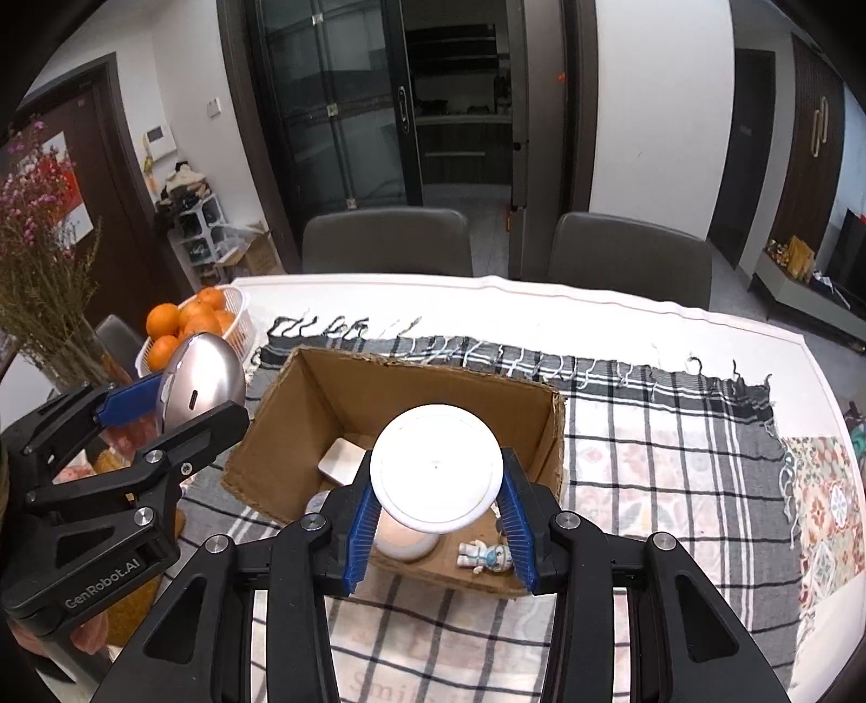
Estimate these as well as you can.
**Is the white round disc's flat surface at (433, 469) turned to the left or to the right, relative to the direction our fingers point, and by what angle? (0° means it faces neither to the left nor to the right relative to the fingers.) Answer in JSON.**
{"direction": "left", "degrees": 8}

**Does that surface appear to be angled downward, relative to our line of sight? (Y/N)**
N

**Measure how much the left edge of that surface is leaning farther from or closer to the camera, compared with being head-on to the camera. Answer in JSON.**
{"direction": "farther", "degrees": 6}

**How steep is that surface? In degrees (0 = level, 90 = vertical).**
14 degrees.

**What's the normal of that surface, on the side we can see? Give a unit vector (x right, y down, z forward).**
x=-0.11, y=-0.51, z=-0.85

